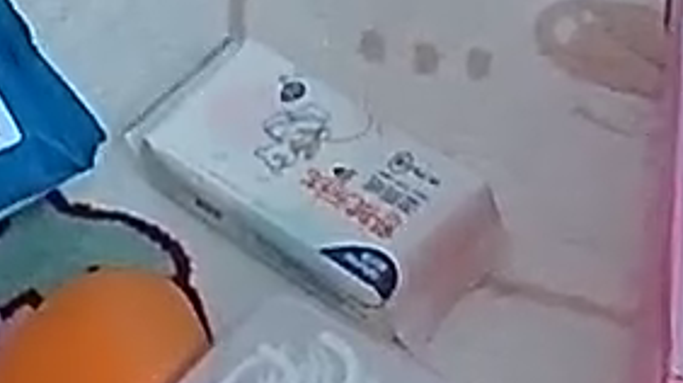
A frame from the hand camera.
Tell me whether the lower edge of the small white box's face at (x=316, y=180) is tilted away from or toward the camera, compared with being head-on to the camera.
Toward.
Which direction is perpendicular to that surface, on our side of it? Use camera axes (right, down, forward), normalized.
(-0.04, -0.63, -0.78)
